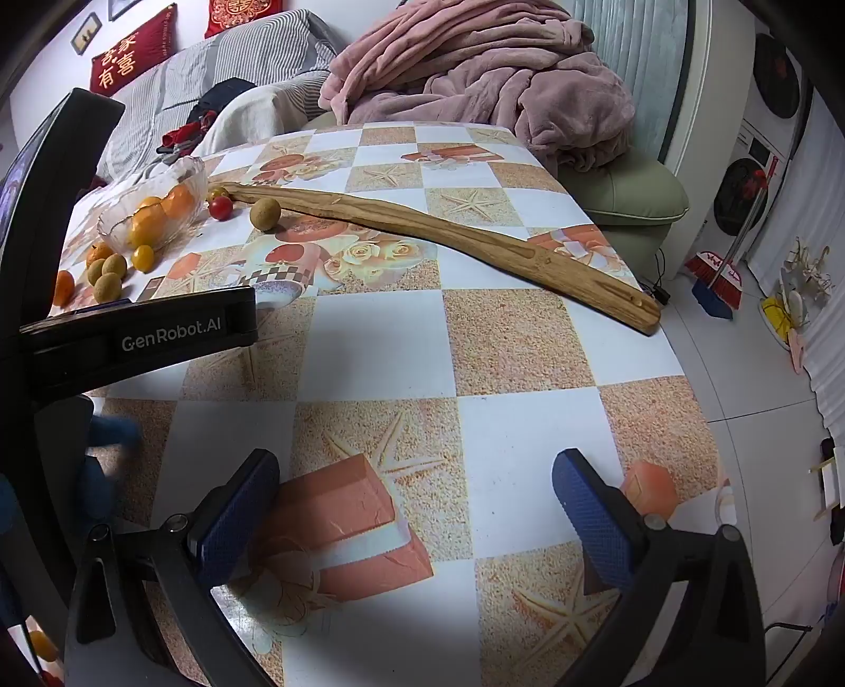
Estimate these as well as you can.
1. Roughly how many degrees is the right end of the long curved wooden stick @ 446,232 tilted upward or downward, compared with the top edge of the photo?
17° down
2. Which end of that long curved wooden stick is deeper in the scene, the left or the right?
left
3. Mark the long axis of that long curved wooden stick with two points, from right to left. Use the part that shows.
660,320 and 219,190
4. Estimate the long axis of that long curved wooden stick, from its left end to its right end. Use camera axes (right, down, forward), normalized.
[0.88, 0.38, -0.29]
